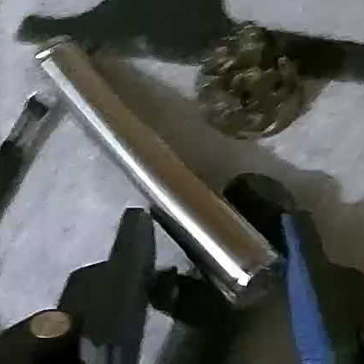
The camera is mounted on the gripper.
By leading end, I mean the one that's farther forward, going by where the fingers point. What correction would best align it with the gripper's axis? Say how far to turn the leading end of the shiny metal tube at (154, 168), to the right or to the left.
Turn it to the right by 41 deg
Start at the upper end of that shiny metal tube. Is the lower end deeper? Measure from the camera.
No
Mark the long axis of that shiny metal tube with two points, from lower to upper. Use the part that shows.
(267, 289) and (46, 44)
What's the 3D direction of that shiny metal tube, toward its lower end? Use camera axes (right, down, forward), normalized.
(0.58, 0.62, -0.53)
